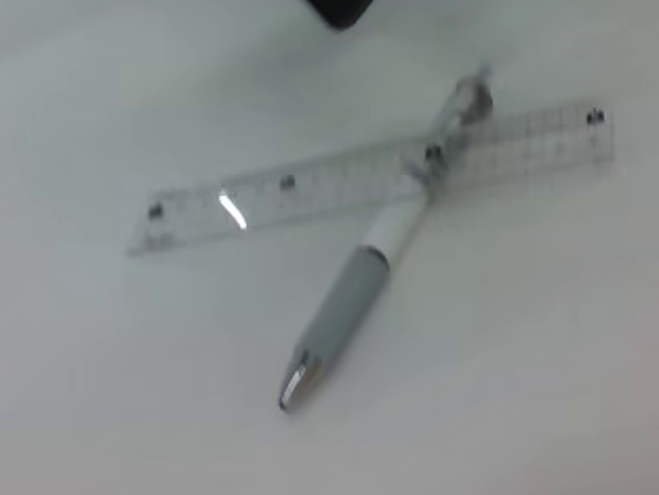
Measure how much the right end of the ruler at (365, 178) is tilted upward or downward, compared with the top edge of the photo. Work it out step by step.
Ends: right (612, 124); left (125, 231)
Result: up by 12 deg
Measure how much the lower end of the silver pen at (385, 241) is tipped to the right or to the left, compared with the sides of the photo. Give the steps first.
Ends: lower (283, 410); upper (485, 76)
Result: left by 31 deg
